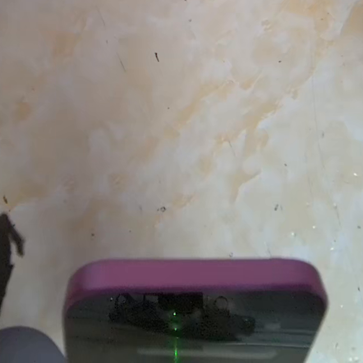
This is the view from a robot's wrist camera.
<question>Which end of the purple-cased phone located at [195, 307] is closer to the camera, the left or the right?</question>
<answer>the left end</answer>
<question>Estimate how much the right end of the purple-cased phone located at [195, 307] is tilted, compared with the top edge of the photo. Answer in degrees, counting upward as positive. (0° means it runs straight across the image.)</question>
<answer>-1</answer>
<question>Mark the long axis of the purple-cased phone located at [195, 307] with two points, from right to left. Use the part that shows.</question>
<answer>[328, 309] and [64, 306]</answer>
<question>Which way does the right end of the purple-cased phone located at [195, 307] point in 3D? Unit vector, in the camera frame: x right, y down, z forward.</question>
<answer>[0.99, 0.05, 0.16]</answer>
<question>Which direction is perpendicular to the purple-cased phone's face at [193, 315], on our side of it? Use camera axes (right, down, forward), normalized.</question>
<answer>[0.07, 0.75, -0.65]</answer>
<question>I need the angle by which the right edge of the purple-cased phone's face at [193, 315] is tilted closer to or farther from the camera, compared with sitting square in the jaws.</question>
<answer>4° farther from the camera</answer>
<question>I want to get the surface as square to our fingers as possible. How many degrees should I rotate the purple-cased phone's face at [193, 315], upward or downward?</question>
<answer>turn it 1° upward</answer>
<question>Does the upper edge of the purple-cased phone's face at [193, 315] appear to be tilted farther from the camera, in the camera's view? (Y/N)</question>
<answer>N</answer>
